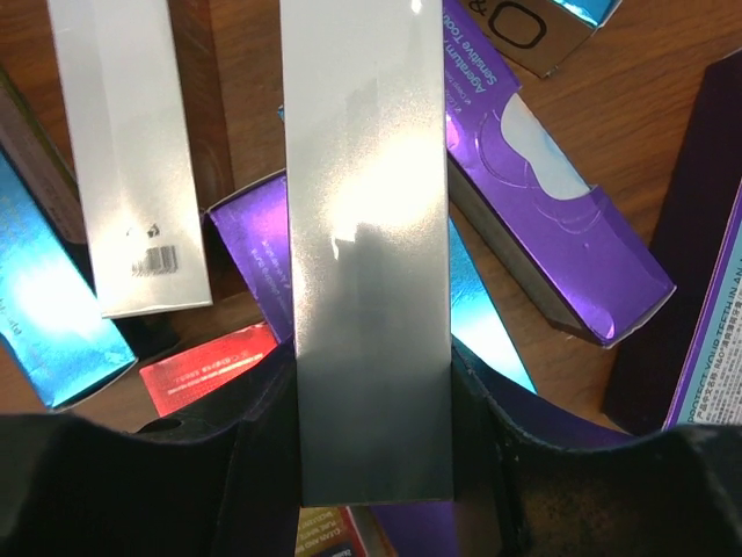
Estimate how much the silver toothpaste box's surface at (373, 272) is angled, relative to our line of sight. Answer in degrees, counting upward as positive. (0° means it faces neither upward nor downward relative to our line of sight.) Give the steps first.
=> Normal (right, down, forward): (0.00, 0.00, -1.00)
Result: 1
